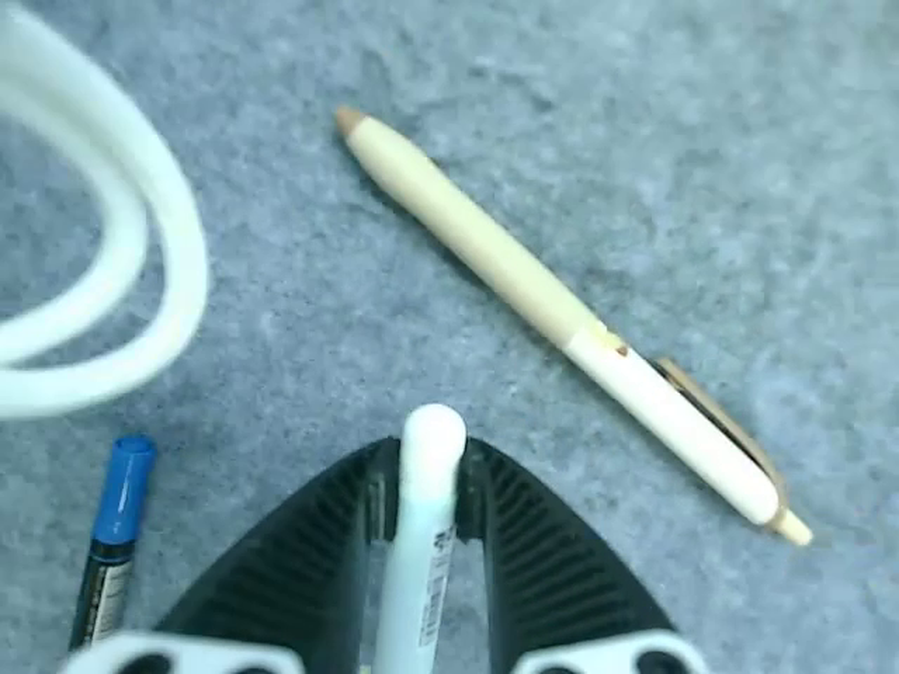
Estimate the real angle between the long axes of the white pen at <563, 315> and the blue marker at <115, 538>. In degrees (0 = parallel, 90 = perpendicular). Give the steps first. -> Ends: right <813, 537>; left <335, 113>
Axis, left to right (right, down, forward): (0.75, 0.64, 0.13)
Other ends: upper <138, 436>; lower <90, 650>
Other axis, lower to upper: (0.31, -0.93, -0.22)
Result: 67 degrees
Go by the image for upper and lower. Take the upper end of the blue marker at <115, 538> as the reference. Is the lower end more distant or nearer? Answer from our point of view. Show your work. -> Ends: lower <90, 650>; upper <138, 436>
Axis, upper to lower (right, down, forward): (-0.31, 0.93, 0.22)
Result: More distant
